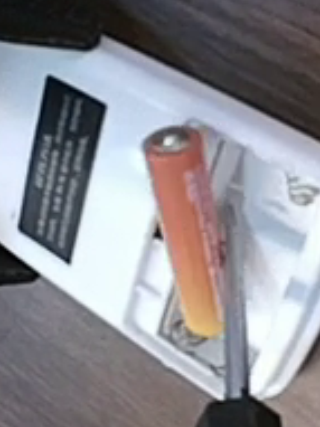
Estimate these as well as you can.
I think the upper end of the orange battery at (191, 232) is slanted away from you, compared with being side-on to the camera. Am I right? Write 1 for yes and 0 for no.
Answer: 0
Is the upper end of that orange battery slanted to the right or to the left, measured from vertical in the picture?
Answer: to the left
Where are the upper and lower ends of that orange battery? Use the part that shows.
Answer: (174, 126) and (208, 337)
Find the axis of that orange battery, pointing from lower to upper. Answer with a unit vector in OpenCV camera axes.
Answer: [-0.16, -0.93, -0.33]
